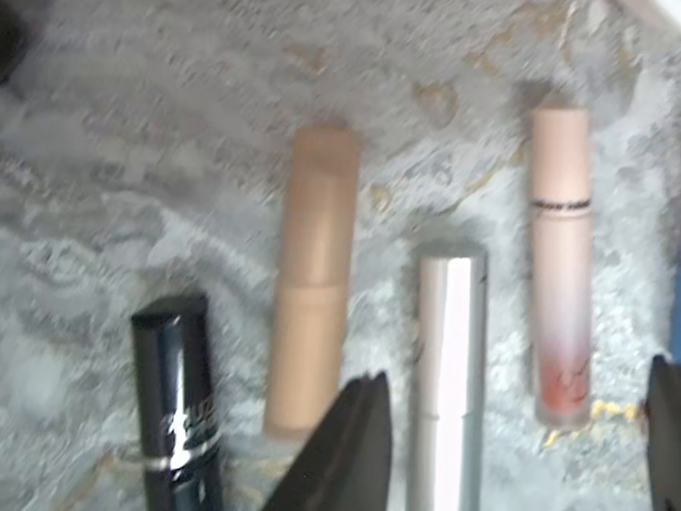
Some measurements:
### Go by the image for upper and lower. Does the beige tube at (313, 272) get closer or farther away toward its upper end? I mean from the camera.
closer

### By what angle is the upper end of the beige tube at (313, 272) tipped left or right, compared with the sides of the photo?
right by 6 deg

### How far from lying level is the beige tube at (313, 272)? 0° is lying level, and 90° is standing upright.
3 deg

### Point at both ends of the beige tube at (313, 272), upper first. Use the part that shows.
(327, 127) and (297, 439)

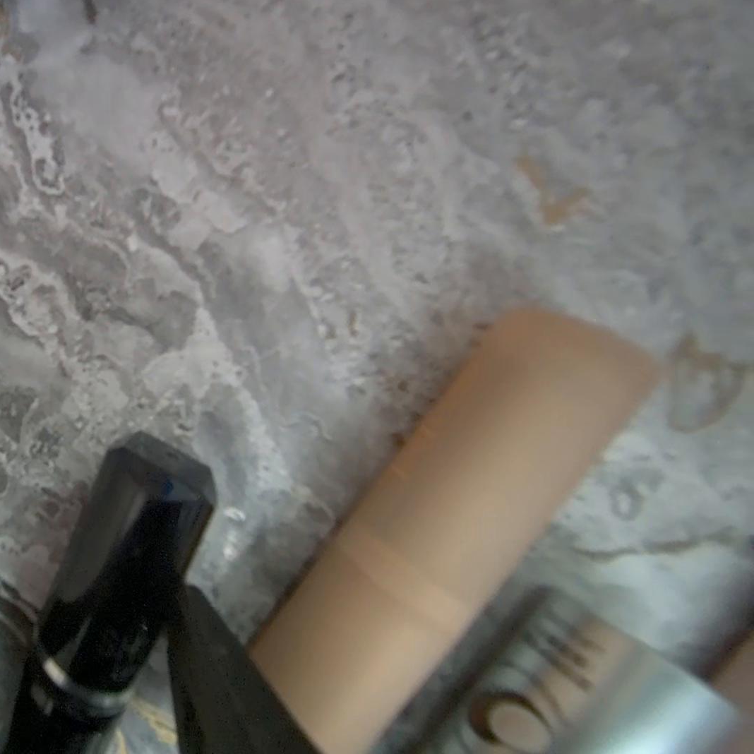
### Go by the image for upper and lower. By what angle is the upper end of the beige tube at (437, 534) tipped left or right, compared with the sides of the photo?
right by 36 deg

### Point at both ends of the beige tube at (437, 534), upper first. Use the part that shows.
(591, 324) and (298, 723)

